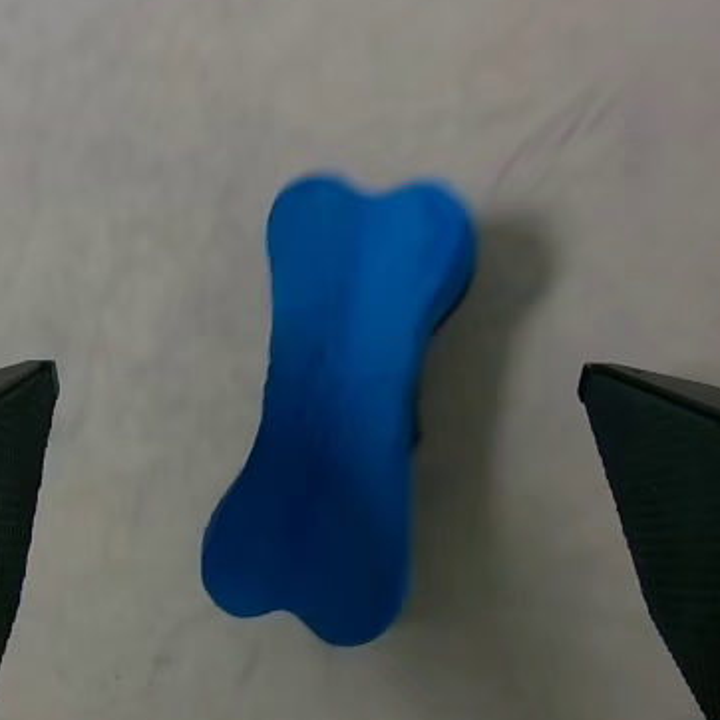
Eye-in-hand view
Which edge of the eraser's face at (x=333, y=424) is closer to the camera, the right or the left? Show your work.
Normal (right, down, forward): [-0.29, -0.23, -0.93]
Result: right
